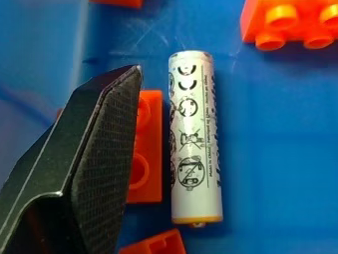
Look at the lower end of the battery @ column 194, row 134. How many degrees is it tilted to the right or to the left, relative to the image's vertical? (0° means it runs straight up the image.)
2° to the right

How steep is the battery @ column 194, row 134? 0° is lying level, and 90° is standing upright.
3°

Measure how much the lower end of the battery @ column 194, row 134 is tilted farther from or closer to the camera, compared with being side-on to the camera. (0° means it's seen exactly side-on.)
8° closer to the camera

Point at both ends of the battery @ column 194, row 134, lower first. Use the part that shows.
column 196, row 225 and column 191, row 50

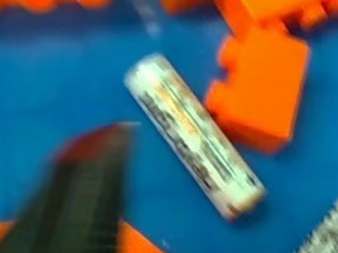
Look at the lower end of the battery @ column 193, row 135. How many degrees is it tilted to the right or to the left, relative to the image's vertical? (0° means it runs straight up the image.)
38° to the right

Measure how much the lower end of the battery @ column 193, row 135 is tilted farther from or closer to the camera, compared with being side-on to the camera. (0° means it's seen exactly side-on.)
5° closer to the camera

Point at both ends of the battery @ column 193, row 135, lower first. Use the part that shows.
column 250, row 209 and column 137, row 62

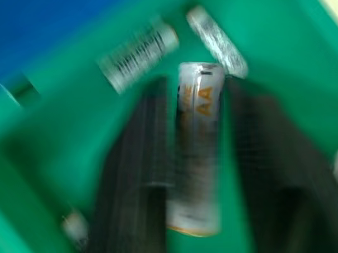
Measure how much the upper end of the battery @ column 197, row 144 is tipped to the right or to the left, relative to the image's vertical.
1° to the right

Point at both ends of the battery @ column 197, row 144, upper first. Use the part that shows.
column 199, row 62 and column 195, row 236

